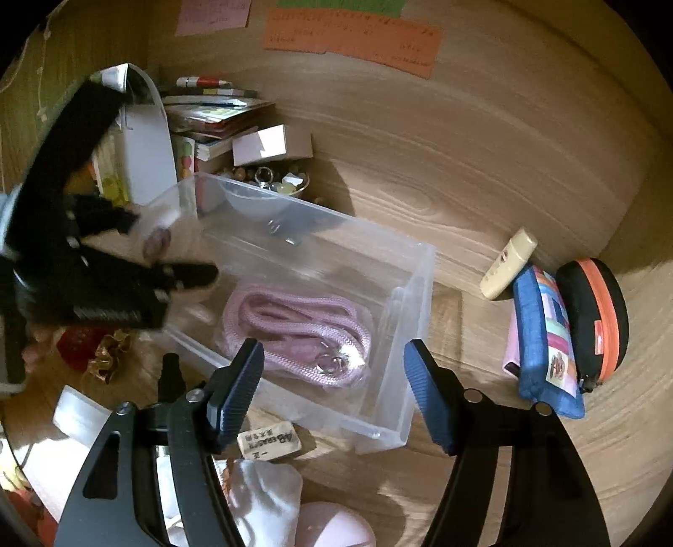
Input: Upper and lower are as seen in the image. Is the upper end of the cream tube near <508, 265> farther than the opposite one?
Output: no
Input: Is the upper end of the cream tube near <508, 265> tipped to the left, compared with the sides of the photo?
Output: no
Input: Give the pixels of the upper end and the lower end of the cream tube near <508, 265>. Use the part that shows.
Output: <530, 233> and <484, 295>
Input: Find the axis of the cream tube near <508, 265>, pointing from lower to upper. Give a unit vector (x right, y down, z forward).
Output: [0.17, -0.68, -0.71]
